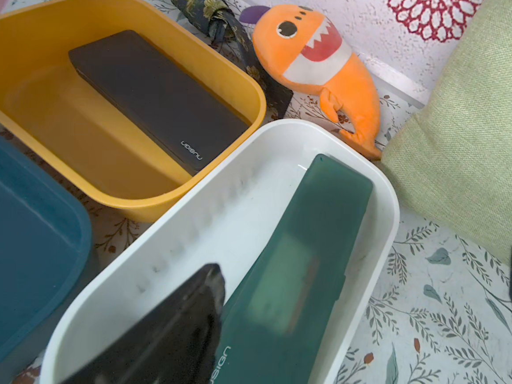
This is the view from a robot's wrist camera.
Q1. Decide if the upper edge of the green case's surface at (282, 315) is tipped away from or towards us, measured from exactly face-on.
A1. Away.

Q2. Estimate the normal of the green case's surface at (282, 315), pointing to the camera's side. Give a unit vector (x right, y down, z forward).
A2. x=0.04, y=-0.44, z=-0.90

